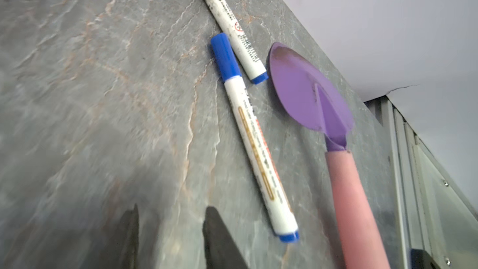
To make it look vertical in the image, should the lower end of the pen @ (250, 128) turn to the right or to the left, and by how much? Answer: Turn it to the left by 20 deg
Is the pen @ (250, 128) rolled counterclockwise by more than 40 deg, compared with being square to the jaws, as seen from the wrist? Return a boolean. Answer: False
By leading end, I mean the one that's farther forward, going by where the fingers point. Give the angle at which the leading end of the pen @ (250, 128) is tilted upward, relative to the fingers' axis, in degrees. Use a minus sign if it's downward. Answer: 48
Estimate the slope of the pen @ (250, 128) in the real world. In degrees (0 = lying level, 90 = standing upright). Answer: 1 deg
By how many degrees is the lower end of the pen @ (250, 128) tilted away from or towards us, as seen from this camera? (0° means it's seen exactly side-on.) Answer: Towards us by 1 deg
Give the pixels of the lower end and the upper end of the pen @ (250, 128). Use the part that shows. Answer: (291, 242) and (216, 35)
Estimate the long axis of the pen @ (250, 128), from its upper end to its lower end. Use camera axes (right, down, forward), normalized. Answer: (0.32, 0.95, -0.01)
